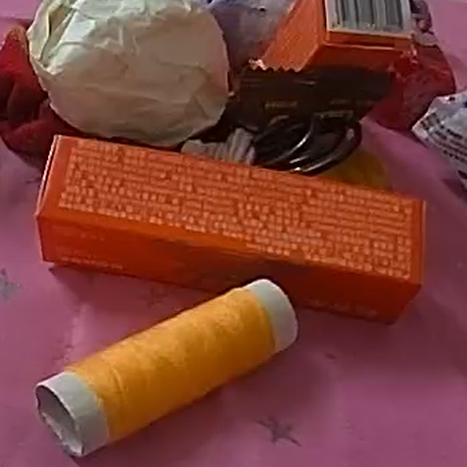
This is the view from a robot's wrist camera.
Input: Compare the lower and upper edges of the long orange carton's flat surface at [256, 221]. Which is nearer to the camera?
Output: the lower edge
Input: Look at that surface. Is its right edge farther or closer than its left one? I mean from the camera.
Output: farther
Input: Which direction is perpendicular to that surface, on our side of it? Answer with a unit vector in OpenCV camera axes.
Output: (0.15, -0.50, -0.85)
